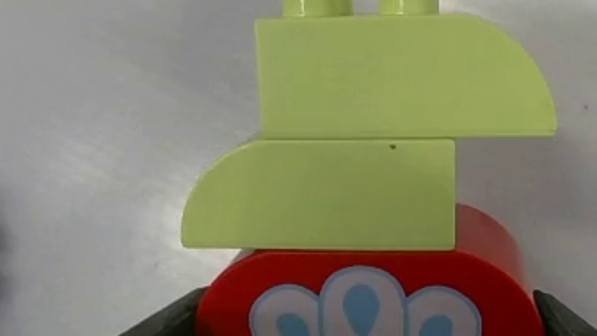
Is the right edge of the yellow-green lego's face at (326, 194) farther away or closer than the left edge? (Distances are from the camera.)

closer

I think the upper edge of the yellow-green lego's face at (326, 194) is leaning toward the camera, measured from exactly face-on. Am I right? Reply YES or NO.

YES

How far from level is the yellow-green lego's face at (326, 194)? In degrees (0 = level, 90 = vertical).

14 degrees

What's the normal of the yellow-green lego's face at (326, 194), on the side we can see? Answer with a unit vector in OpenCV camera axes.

x=-0.23, y=0.24, z=-0.94

